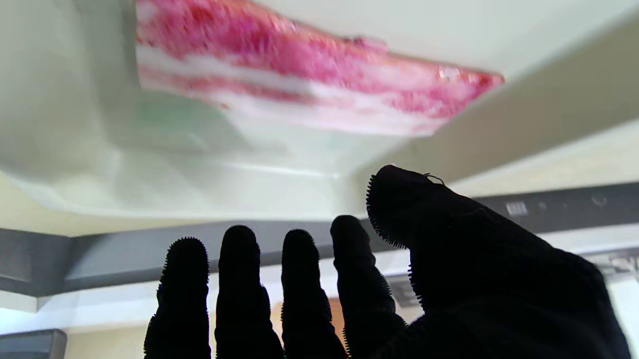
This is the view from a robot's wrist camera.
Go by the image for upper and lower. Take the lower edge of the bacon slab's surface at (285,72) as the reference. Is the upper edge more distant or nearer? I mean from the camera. nearer
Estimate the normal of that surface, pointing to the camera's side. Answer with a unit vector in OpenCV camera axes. (0.02, 0.94, -0.33)
